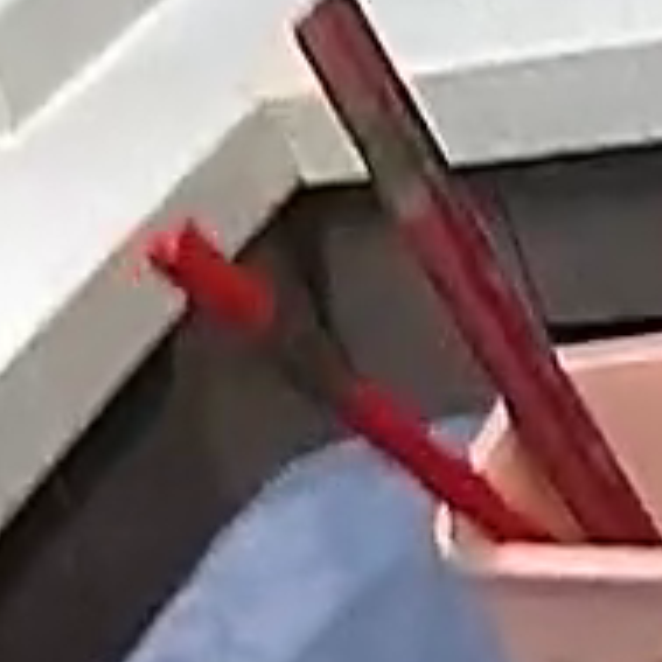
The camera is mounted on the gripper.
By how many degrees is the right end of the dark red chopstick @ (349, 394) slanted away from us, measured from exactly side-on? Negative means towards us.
32
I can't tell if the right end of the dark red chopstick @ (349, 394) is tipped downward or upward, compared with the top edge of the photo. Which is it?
down
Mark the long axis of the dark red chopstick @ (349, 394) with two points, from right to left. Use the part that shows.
(543, 554) and (157, 231)
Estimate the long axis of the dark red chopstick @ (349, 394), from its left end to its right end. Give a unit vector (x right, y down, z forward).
(0.66, 0.56, 0.50)
